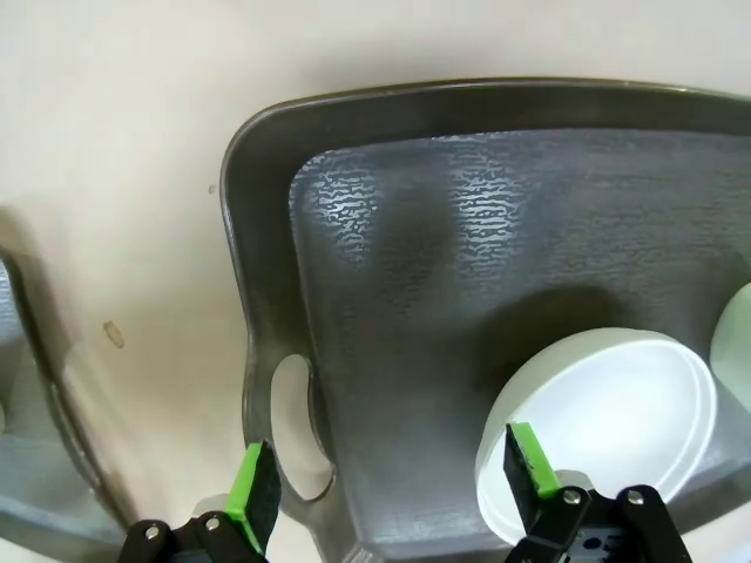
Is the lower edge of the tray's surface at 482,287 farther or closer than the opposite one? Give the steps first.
Normal (right, down, forward): x=-0.02, y=0.31, z=-0.95
Result: Farther.
